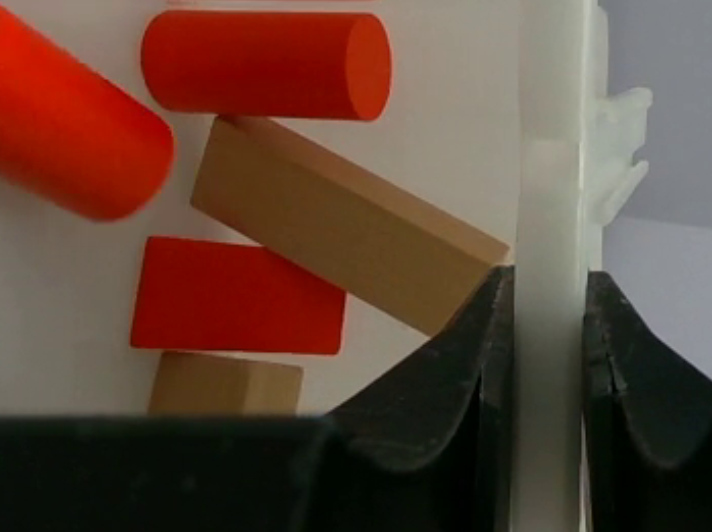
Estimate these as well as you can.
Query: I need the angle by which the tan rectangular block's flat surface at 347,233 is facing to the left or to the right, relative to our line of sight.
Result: To the left by 23 deg.
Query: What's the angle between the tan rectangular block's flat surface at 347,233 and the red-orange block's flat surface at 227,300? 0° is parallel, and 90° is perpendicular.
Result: 8 deg.
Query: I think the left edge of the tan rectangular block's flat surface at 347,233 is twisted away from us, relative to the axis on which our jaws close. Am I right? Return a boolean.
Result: True
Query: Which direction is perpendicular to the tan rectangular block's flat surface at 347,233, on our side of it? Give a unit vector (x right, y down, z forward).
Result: (-0.39, 0.12, -0.91)
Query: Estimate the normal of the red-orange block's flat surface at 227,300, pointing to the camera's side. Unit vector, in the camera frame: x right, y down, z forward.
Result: (-0.26, 0.08, -0.96)
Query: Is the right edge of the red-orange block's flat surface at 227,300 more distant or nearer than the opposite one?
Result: Nearer.
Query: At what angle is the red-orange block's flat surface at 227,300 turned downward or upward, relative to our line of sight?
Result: Downward by 7 deg.
